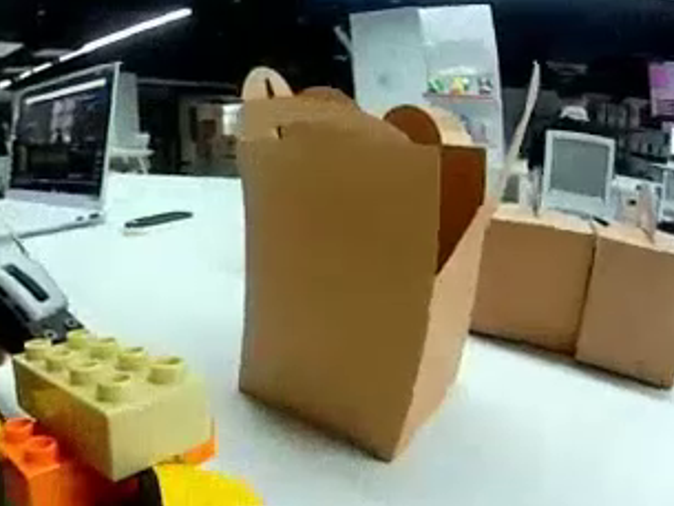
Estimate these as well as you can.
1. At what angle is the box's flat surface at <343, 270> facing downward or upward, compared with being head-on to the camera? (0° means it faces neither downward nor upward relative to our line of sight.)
Downward by 17 degrees
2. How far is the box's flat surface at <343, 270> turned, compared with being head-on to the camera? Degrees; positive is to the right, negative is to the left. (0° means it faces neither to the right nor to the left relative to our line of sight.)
-28
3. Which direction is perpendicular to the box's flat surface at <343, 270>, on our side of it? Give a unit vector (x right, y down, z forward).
x=-0.47, y=0.23, z=-0.85
